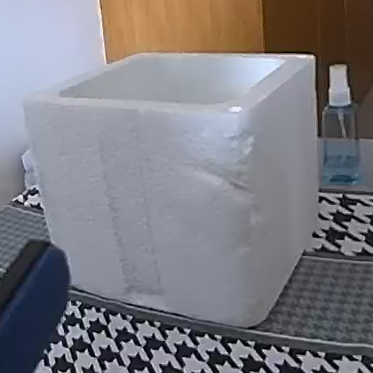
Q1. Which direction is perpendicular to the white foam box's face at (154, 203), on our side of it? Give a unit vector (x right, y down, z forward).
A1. (-0.44, 0.41, -0.80)

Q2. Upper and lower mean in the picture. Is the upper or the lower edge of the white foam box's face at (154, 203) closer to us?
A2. The upper edge

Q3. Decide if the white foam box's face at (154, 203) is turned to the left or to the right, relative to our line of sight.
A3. To the left

